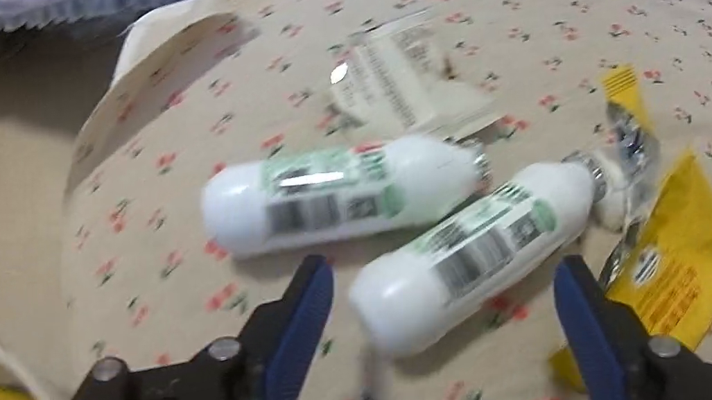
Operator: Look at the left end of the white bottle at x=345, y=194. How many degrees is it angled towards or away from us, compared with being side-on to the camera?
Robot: 3 degrees away.
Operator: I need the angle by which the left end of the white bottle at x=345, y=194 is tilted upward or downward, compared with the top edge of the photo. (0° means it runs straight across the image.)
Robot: 10 degrees down.
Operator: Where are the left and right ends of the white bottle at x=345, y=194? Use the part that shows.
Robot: x=203, y=219 and x=487, y=168
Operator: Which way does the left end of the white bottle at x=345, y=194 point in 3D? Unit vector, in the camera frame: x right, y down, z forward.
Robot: [-0.98, 0.18, 0.02]
